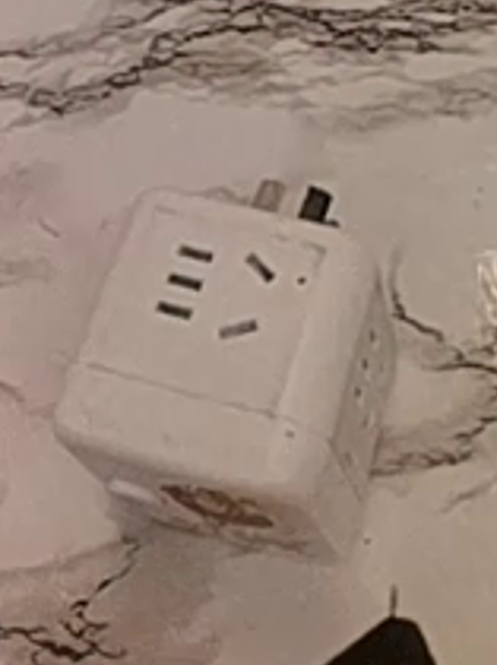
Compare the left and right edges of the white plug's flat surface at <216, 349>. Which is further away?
The left edge.
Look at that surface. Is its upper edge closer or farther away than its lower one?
Farther away.
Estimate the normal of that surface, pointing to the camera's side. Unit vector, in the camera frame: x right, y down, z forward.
[-0.22, -0.39, -0.89]
